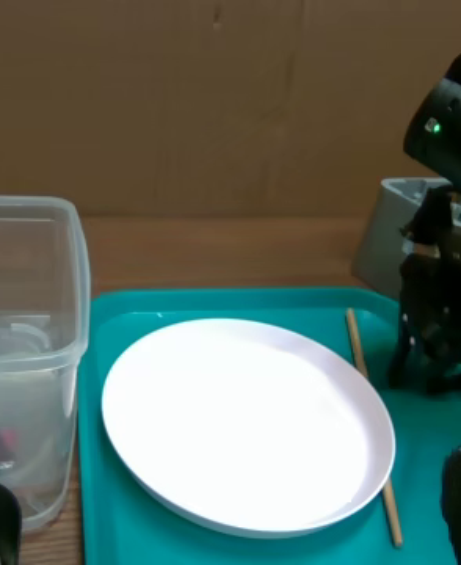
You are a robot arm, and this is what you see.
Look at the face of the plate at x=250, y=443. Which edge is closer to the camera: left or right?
left
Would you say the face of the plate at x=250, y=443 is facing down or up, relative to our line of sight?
up
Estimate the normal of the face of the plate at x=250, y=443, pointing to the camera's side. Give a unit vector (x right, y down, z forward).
x=0.16, y=-0.85, z=-0.50
